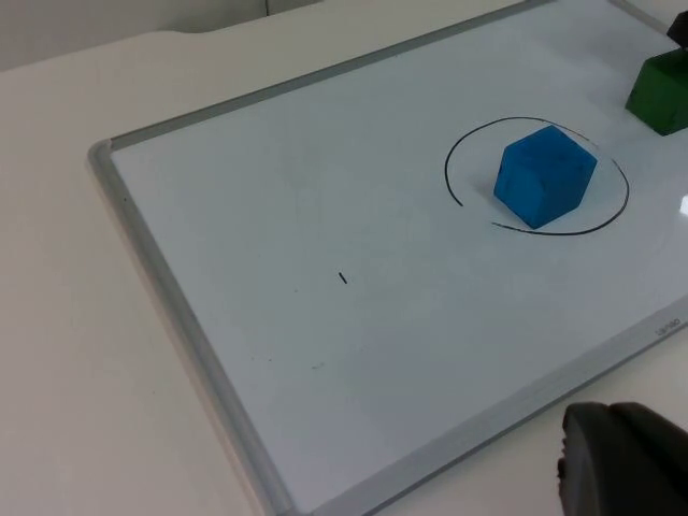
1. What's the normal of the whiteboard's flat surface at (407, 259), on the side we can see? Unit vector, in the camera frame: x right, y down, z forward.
[-0.01, -0.66, -0.75]
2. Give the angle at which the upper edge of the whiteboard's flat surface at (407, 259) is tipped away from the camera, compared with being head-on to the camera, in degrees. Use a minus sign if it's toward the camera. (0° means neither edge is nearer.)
41
